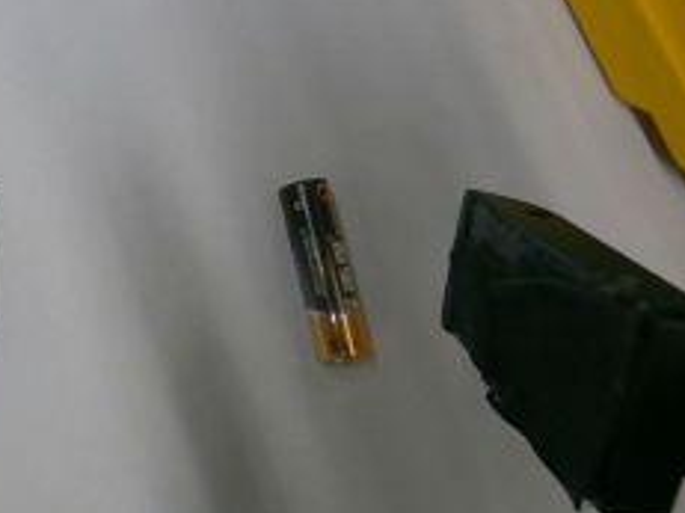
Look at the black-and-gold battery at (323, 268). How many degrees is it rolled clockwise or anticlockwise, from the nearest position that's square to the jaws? 13° anticlockwise
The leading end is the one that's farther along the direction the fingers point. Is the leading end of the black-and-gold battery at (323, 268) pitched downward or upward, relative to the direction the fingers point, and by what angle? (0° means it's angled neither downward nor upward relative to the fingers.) 61° up
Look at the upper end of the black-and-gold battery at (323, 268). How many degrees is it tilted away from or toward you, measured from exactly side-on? 1° away
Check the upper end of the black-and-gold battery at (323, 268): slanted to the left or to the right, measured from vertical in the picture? left
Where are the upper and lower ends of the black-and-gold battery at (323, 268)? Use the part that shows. (302, 181) and (345, 360)
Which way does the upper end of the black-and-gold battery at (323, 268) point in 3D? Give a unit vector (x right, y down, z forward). x=-0.22, y=-0.97, z=0.03
